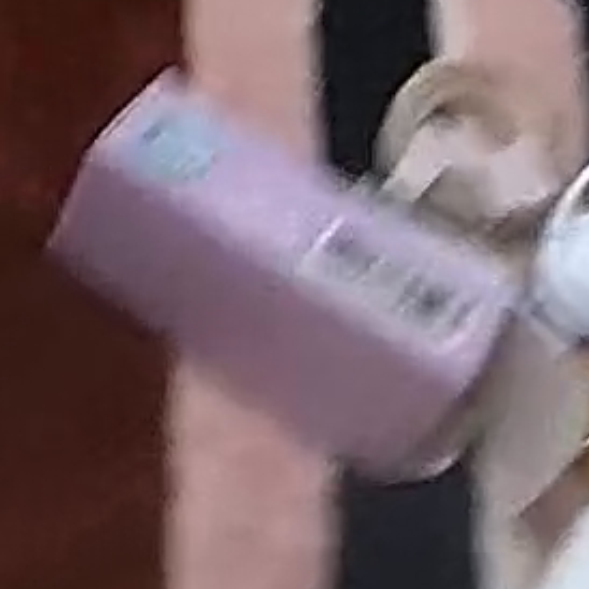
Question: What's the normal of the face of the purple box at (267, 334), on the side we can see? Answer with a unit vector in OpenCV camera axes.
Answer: (-0.44, 0.60, -0.67)

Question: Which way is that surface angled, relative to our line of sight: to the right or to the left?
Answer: To the left

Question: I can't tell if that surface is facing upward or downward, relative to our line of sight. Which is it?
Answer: Downward

